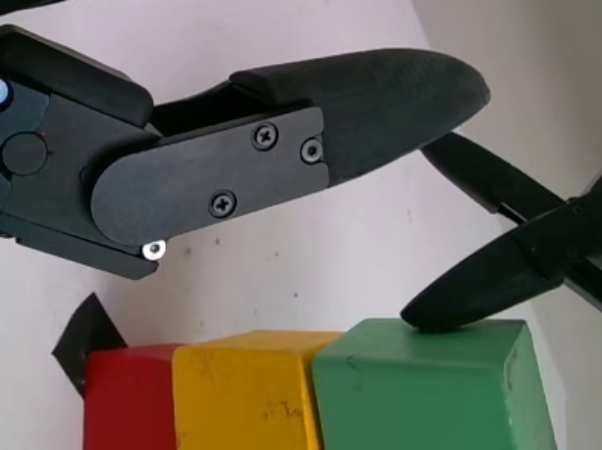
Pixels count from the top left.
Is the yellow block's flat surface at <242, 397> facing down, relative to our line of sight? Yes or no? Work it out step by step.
Normal (right, down, forward): [-0.39, 0.12, -0.91]
Result: yes

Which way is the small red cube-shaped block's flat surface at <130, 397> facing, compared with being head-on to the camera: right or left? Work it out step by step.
Normal (right, down, forward): [-0.48, 0.03, -0.88]
Result: left

